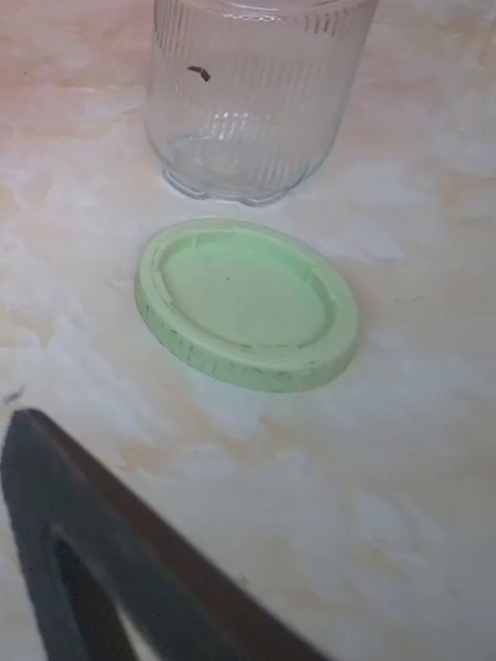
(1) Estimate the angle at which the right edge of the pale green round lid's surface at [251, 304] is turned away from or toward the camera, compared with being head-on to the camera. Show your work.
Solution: Normal (right, down, forward): [0.19, -0.66, -0.73]
Result: Away by 14 degrees
